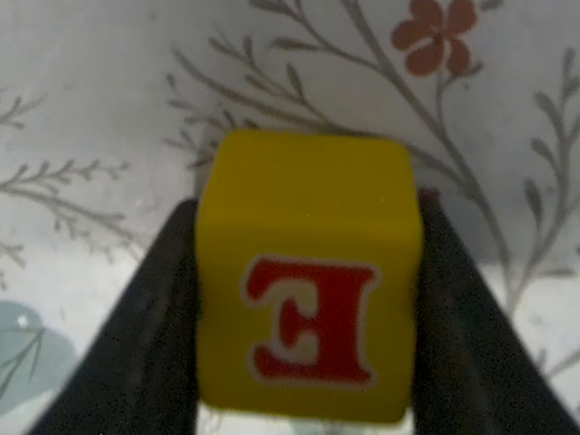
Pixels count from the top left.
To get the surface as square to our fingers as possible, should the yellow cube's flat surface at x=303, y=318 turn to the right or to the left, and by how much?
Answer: Turn it to the right by 3°.
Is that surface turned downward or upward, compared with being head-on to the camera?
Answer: Downward.
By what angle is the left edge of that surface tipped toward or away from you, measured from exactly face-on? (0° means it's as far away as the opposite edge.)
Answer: Away from me by 3°.
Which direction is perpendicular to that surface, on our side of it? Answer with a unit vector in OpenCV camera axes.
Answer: (-0.06, 0.57, -0.82)
